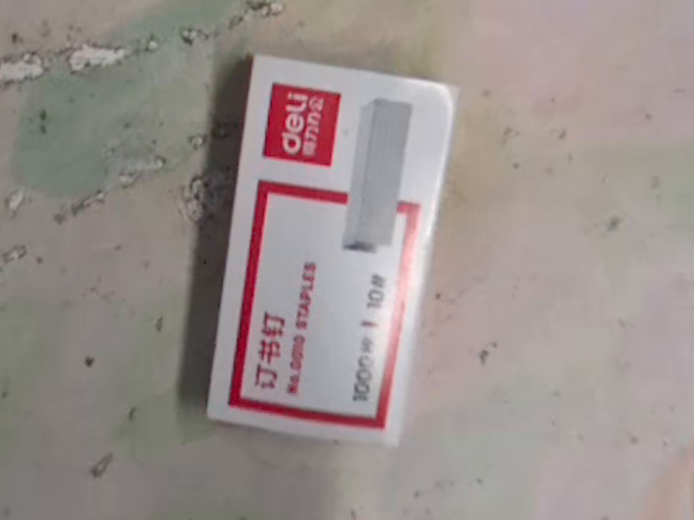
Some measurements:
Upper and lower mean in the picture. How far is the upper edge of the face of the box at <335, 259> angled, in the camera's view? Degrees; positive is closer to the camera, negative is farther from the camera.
9
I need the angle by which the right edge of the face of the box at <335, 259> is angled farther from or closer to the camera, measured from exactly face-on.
Farther by 7°.
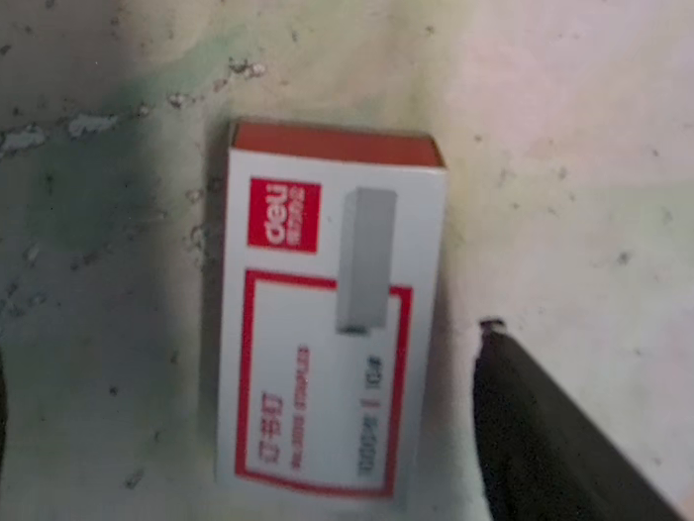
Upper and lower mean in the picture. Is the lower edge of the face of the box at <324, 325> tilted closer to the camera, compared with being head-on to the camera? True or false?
False.
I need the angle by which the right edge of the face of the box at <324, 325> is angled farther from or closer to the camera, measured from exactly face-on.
Farther by 2°.
